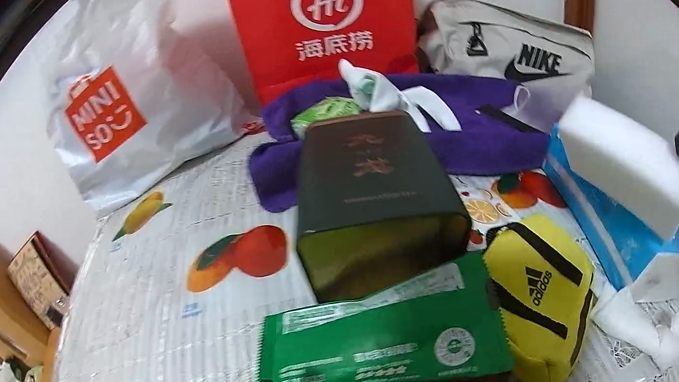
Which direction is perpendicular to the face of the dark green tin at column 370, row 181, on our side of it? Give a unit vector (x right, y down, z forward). (-0.15, -0.79, -0.60)
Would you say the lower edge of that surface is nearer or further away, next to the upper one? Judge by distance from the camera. Nearer
